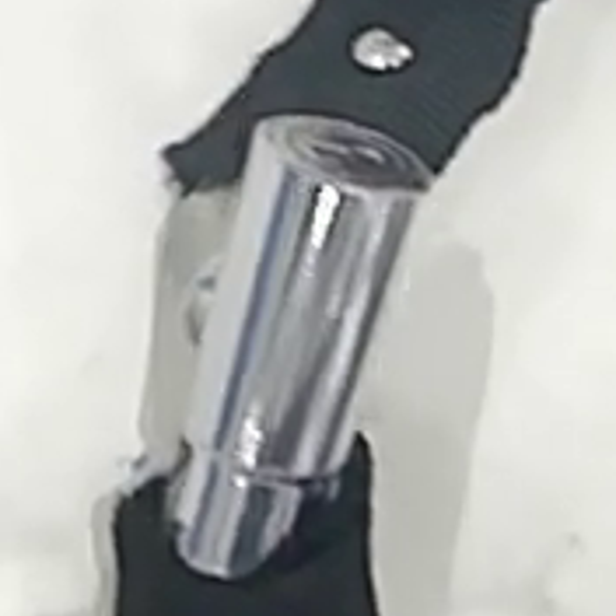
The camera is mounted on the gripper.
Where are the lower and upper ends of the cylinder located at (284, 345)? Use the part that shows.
(222, 579) and (342, 120)
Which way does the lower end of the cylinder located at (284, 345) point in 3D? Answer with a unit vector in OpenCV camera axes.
[-0.25, 0.93, 0.27]
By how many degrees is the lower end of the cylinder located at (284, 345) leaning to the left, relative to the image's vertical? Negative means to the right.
15
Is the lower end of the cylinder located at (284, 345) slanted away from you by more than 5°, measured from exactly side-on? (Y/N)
Y
